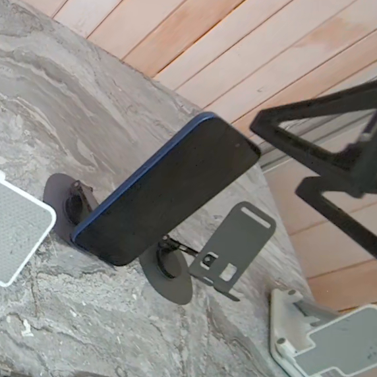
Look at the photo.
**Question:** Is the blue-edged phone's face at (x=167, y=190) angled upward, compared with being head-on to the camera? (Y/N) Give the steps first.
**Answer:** Normal (right, down, forward): [0.43, 0.62, -0.65]
Result: N

